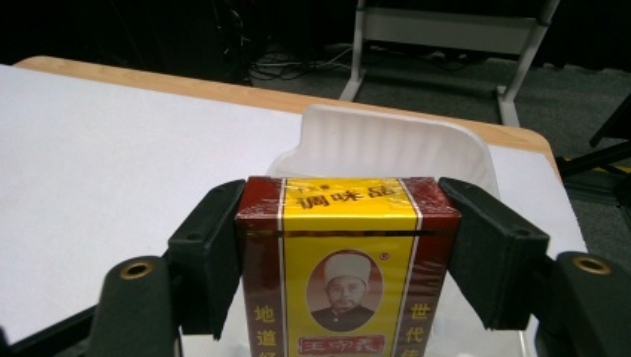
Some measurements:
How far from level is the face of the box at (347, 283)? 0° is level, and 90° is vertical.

71°

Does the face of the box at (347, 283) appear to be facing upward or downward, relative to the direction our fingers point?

down

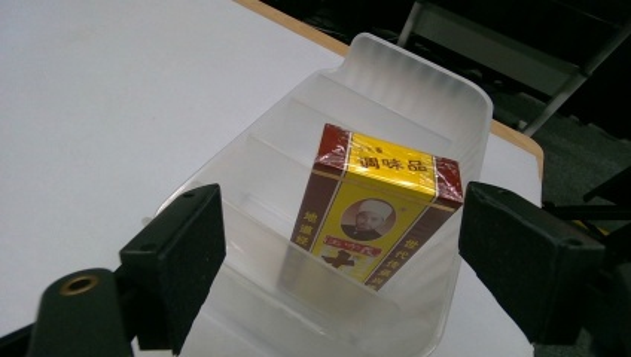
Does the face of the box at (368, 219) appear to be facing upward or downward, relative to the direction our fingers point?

down

